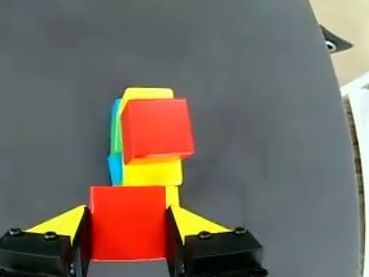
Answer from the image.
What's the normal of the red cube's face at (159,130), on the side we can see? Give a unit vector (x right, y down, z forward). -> x=0.31, y=-0.21, z=-0.93
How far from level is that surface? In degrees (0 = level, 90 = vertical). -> 2 degrees
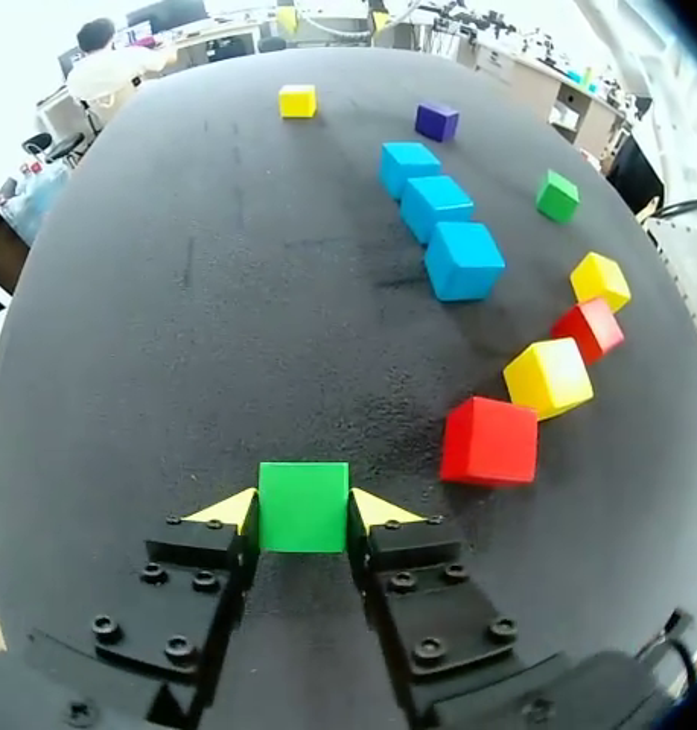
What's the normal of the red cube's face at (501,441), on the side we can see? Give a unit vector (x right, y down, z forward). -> x=0.05, y=-0.40, z=-0.91
